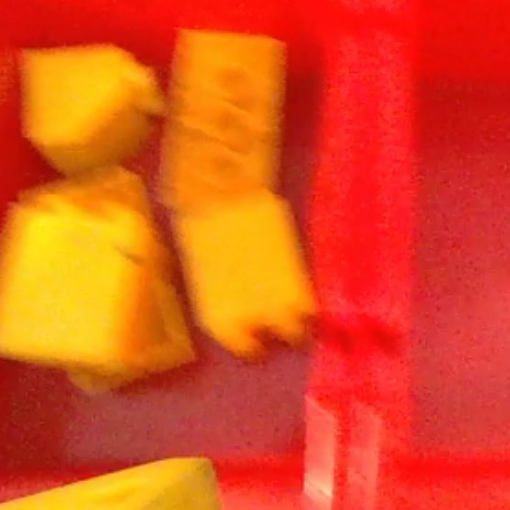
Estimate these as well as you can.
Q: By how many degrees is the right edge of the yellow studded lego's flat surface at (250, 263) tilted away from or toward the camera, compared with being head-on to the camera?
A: toward by 6 degrees
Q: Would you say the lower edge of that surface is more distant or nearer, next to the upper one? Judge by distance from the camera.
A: nearer
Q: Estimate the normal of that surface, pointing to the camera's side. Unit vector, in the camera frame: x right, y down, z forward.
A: (-0.10, -0.24, -0.97)
